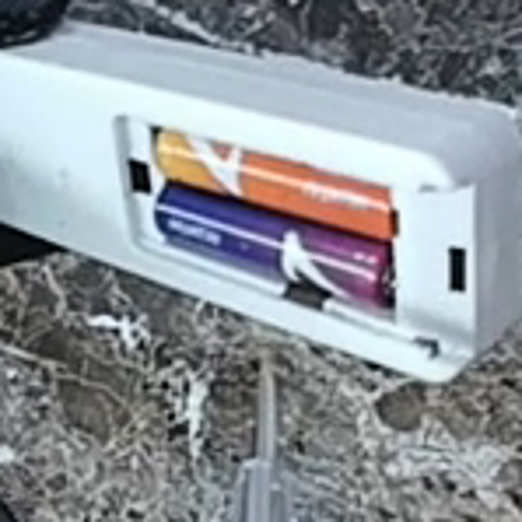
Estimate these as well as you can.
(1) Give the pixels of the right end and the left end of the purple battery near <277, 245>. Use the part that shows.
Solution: <398, 282> and <156, 208>
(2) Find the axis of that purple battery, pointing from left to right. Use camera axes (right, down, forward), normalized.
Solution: [0.79, 0.25, -0.55]
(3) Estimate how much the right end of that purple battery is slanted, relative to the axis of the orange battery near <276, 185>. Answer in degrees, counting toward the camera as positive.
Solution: 1
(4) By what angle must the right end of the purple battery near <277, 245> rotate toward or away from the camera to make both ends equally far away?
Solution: turn it 34° away from the camera
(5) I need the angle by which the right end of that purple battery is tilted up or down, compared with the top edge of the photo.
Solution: 17° down
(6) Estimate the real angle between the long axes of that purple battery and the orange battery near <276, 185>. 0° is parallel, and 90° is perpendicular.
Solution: 1°
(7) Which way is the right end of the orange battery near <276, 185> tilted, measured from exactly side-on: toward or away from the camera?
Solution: toward
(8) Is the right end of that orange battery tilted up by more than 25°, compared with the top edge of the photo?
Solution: no
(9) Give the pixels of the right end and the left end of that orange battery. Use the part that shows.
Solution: <399, 219> and <154, 150>
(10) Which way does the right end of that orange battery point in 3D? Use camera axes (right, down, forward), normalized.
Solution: [0.80, 0.26, -0.55]
